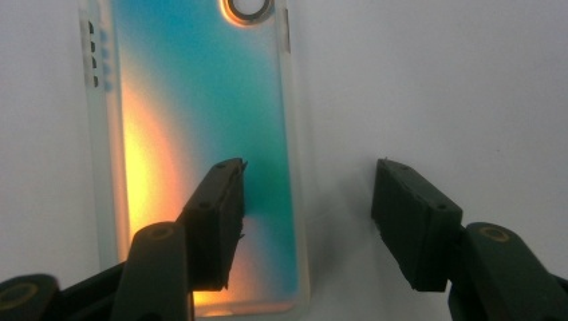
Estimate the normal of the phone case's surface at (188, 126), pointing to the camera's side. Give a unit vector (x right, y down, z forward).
x=-0.05, y=0.01, z=-1.00

